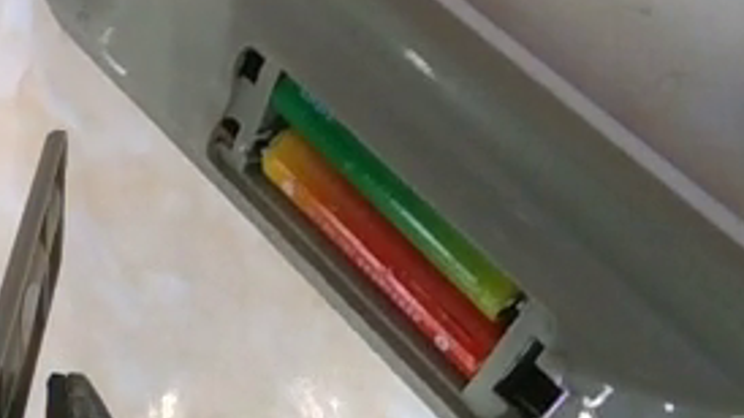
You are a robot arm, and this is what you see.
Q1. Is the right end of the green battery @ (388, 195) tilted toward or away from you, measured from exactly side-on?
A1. toward

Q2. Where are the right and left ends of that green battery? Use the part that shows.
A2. (508, 308) and (274, 86)

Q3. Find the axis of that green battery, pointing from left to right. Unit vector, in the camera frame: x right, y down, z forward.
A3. x=0.66, y=0.66, z=-0.36

